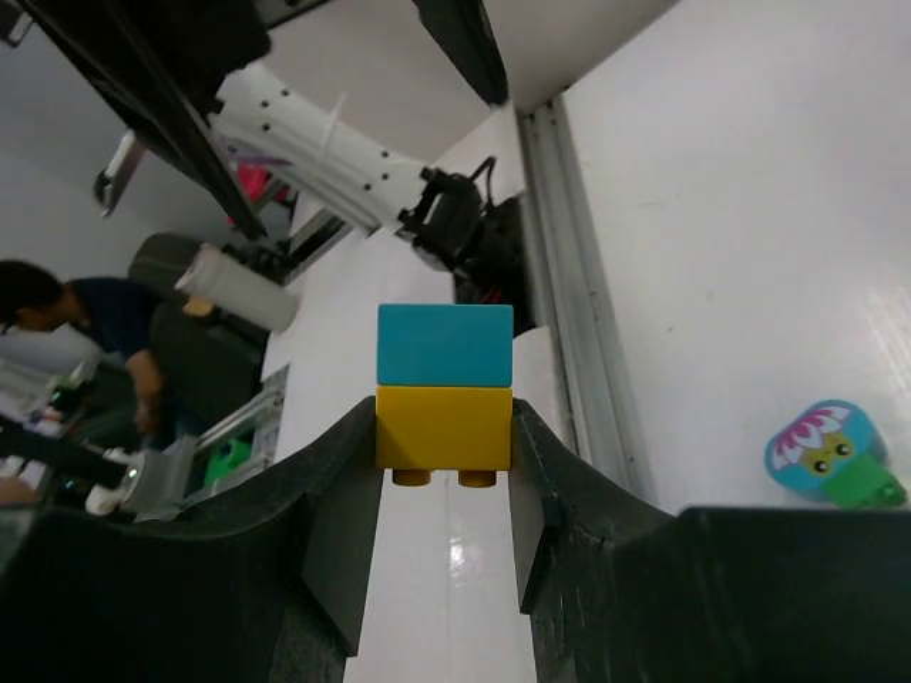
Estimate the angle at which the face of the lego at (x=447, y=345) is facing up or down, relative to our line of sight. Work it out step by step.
Normal (right, down, forward): (-0.03, -0.09, -1.00)
Result: up by 5°

